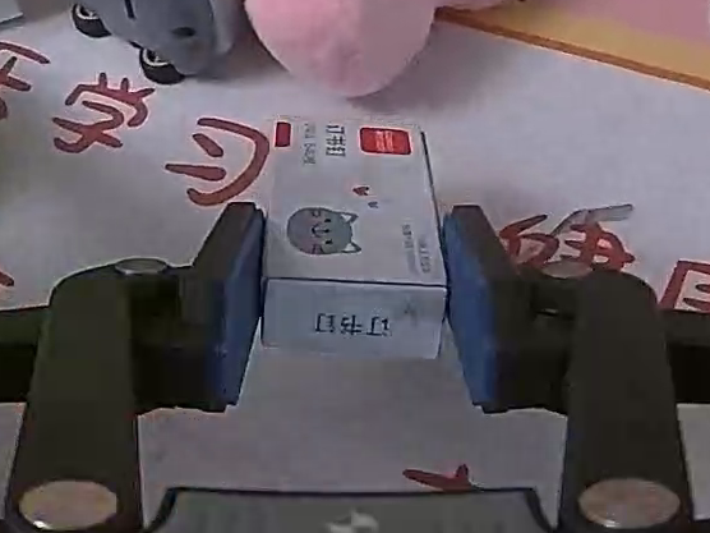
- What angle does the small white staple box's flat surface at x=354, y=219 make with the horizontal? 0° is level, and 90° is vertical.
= 22°
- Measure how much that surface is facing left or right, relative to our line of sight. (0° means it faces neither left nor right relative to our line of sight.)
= right by 6°
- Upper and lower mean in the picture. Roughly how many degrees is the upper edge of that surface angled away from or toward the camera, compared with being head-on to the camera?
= away from the camera by 52°
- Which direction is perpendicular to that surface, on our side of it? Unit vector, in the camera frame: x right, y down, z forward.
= (0.07, -0.76, -0.65)
